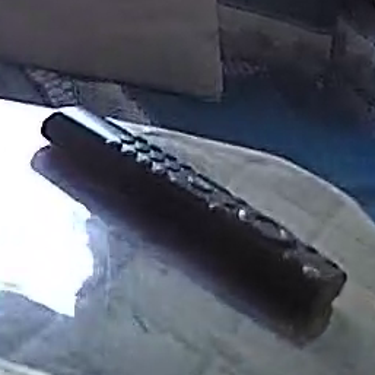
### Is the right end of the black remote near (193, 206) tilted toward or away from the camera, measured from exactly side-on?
toward

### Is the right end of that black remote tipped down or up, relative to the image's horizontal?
down

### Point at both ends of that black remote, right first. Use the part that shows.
(334, 302) and (47, 116)

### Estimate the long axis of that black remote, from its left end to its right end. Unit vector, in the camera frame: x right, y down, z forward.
[0.81, 0.47, -0.35]

